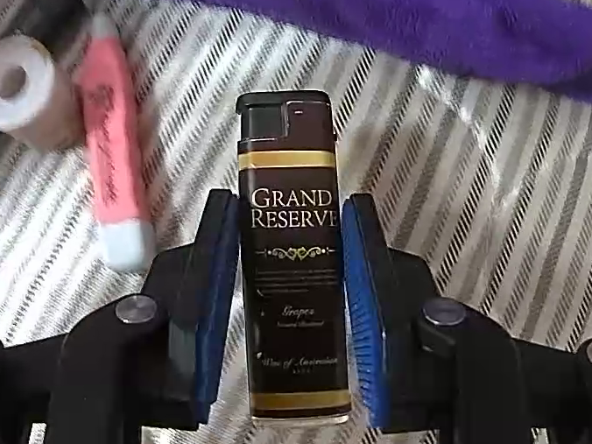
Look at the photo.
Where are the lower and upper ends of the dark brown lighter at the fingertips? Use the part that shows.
column 298, row 423 and column 289, row 90
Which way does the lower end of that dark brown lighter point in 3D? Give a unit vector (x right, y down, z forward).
(0.03, 0.99, -0.14)
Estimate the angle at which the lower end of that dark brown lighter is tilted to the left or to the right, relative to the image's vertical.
Right by 2 deg
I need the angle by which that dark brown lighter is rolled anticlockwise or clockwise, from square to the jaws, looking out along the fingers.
Anticlockwise by 2 deg
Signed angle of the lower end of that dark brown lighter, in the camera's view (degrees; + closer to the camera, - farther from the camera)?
5
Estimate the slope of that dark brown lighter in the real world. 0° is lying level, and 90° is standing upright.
1 deg
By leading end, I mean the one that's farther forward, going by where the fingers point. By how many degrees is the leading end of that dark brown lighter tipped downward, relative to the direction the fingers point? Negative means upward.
-51
